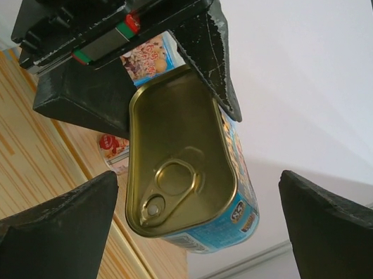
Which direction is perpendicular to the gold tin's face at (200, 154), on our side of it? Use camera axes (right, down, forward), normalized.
x=-0.42, y=-0.51, z=-0.75
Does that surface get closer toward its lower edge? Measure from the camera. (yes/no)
yes
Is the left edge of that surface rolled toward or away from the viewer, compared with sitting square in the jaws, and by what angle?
23° away
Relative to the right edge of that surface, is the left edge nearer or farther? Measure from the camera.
farther
